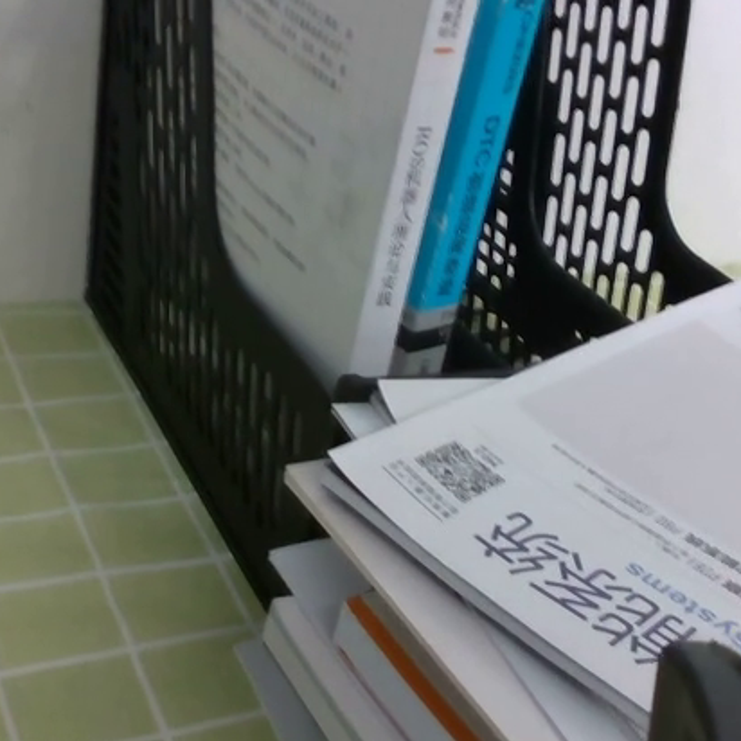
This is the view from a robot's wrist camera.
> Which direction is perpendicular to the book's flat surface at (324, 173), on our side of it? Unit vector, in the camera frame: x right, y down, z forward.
x=-0.82, y=0.17, z=-0.55
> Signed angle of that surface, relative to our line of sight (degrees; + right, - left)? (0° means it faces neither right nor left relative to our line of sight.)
-57
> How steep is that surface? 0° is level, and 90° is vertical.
87°
